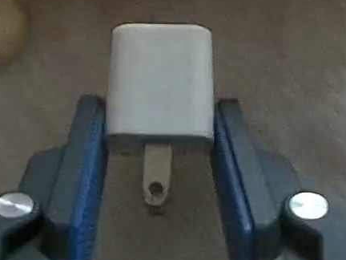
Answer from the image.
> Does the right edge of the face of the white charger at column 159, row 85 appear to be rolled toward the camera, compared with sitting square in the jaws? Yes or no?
yes
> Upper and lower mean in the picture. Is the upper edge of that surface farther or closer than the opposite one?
farther
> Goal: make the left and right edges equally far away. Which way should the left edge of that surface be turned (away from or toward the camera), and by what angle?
turn it 8° toward the camera
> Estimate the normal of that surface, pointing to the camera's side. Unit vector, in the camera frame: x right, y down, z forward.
x=-0.10, y=-0.27, z=-0.96
